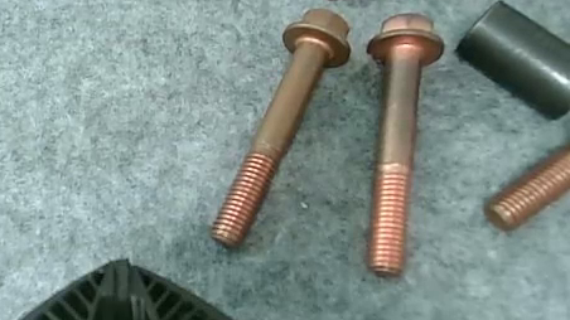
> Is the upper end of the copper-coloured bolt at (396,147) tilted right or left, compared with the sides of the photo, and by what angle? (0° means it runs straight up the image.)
5° right.
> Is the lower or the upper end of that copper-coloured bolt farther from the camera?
The upper end.
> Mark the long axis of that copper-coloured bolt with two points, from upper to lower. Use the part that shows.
(408,14) and (384,275)
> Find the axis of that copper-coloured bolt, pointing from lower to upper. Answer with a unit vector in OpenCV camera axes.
(0.13, -0.94, 0.31)
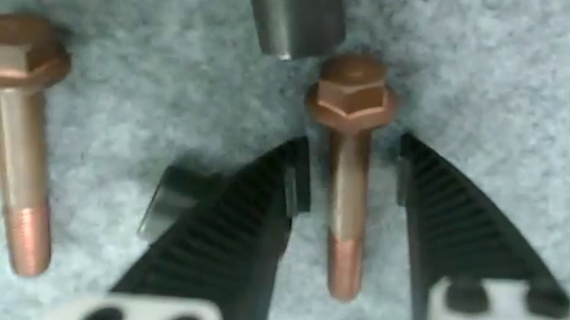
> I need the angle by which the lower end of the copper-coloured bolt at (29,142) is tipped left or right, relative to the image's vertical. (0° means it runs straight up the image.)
2° left.
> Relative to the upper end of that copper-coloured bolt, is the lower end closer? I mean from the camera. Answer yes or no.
No.
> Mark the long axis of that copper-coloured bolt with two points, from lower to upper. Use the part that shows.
(25,276) and (34,15)
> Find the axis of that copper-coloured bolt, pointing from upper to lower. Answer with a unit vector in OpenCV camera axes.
(-0.28, 0.71, 0.65)
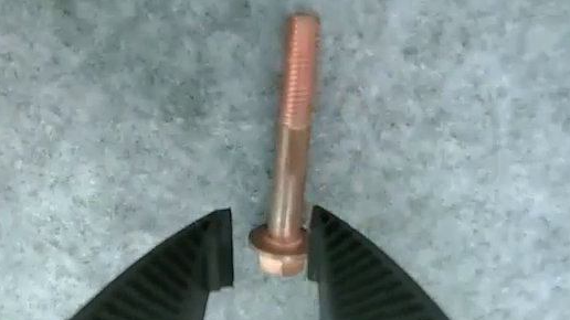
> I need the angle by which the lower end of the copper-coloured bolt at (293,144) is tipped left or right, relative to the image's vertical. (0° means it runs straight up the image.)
6° left.
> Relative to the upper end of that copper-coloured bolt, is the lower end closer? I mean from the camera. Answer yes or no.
No.
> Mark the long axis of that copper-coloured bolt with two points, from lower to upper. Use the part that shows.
(279,274) and (307,13)
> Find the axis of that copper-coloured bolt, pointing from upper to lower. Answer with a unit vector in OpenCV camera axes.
(-0.10, 0.93, 0.36)
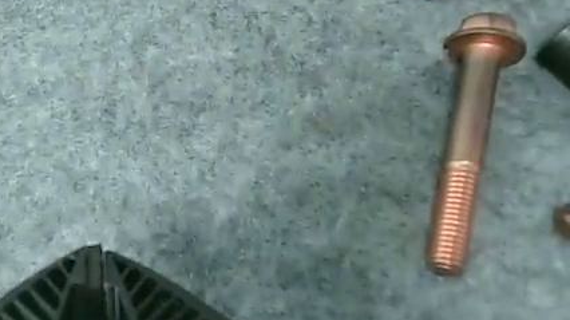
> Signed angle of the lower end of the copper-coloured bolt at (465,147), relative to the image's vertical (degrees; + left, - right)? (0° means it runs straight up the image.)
11
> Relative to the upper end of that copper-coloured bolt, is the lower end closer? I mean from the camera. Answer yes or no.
Yes.
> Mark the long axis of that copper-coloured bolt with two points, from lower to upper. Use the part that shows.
(441,274) and (490,14)
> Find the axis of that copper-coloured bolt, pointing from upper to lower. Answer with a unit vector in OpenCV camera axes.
(-0.24, 0.92, -0.32)
